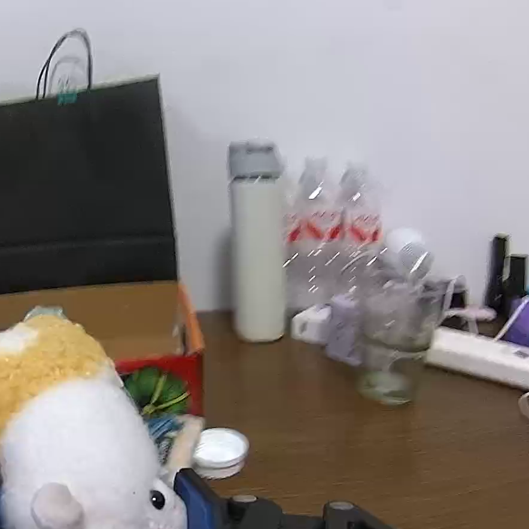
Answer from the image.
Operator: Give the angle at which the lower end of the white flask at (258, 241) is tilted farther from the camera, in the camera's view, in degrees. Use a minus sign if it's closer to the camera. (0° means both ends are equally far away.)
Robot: 7
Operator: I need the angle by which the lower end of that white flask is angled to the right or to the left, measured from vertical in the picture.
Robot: 1 degree right
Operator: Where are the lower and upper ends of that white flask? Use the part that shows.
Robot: (257, 342) and (254, 141)
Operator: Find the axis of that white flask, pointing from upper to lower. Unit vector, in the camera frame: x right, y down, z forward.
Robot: x=-0.02, y=0.99, z=0.17
